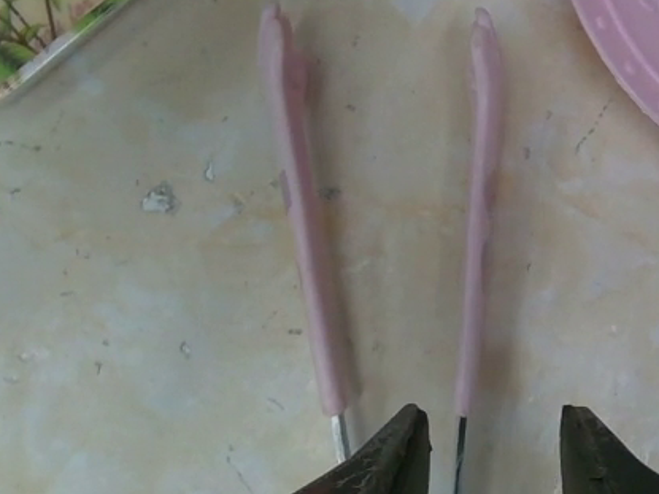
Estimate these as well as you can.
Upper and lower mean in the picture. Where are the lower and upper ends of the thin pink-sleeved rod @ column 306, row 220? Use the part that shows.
column 339, row 415 and column 271, row 3

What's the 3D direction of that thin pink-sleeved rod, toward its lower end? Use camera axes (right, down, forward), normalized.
[0.14, 0.99, -0.05]

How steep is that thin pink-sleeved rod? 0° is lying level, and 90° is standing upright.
2°

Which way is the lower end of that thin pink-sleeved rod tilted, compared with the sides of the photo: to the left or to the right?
right

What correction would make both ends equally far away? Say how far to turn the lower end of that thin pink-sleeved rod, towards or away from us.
turn it away from us by 5°

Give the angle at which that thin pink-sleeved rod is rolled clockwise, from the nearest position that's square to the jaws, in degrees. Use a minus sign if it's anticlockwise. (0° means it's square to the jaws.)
-11

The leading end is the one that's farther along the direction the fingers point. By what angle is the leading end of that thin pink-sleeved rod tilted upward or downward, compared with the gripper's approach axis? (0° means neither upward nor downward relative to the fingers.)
up by 46°

